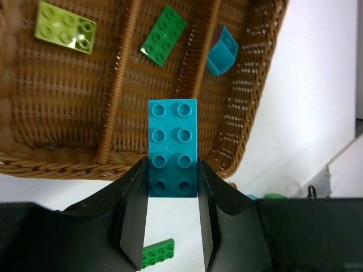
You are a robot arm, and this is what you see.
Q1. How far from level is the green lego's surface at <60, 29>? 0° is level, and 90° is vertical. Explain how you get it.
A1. Normal (right, down, forward): [0.53, 0.28, -0.80]
Up: [0.50, 0.26, -0.83]
Result: 3 deg

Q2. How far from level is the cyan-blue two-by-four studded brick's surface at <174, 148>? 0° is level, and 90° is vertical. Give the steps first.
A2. Normal (right, down, forward): [-0.03, -0.04, -1.00]
Up: [0.50, 0.26, -0.83]
Result: 36 deg

